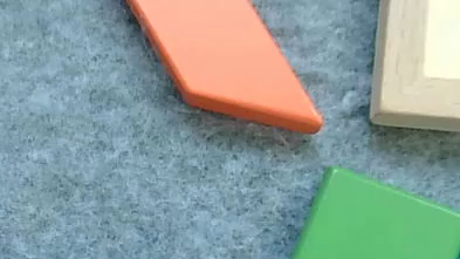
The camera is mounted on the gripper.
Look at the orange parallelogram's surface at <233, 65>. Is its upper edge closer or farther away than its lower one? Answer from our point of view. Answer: farther away
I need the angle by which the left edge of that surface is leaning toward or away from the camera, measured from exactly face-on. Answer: 3° toward
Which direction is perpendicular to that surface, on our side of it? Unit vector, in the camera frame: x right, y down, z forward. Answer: x=0.05, y=-0.35, z=-0.93
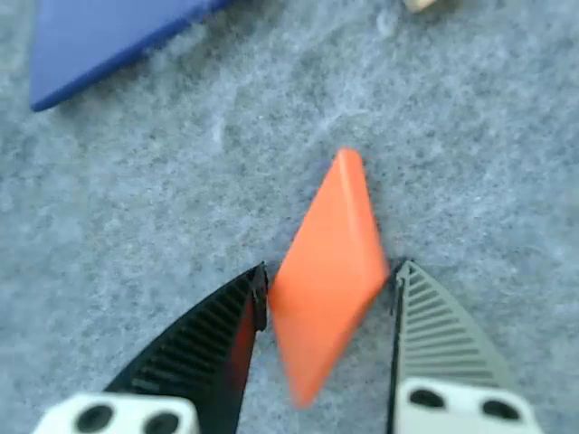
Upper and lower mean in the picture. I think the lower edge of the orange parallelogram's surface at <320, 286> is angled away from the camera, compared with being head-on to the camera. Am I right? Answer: yes
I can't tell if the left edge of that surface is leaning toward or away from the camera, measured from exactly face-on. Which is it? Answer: away
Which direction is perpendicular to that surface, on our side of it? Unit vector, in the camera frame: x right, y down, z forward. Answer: x=-0.61, y=0.11, z=-0.78
